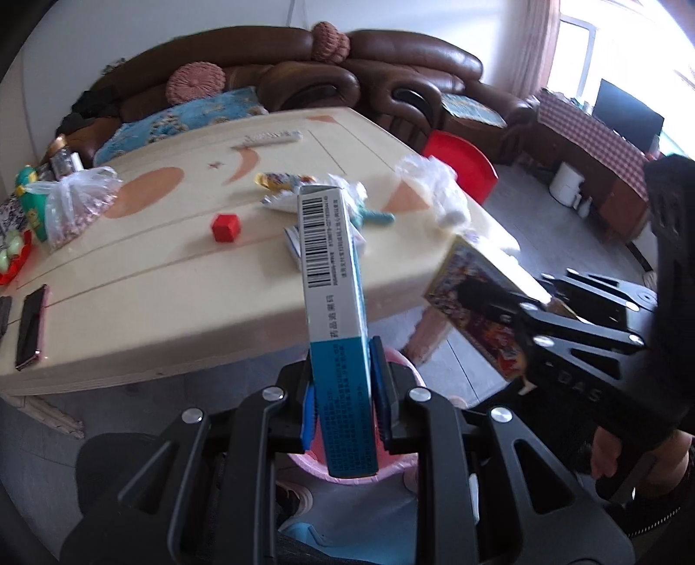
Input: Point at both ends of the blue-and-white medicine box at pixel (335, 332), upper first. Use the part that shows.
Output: (320, 184) and (354, 478)
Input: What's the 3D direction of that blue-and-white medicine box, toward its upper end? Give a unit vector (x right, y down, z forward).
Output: (-0.12, -0.97, 0.22)
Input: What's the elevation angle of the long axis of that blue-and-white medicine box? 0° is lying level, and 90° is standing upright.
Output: 26°
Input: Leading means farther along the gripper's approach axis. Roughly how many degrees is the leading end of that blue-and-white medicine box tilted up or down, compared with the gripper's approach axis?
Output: 61° up
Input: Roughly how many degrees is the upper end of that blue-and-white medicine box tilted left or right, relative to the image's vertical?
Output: 7° left
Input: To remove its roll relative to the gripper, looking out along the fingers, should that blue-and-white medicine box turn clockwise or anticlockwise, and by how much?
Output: turn it 8° clockwise
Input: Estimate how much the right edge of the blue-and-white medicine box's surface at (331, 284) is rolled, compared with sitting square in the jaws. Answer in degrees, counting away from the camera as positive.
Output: -5
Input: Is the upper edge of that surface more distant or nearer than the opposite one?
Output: more distant
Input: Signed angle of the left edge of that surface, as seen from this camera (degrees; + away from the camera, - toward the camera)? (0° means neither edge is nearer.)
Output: 8
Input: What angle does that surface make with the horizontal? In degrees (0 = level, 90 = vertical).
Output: 27°
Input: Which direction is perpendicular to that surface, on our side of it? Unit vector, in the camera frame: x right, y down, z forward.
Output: (-0.07, -0.24, -0.97)
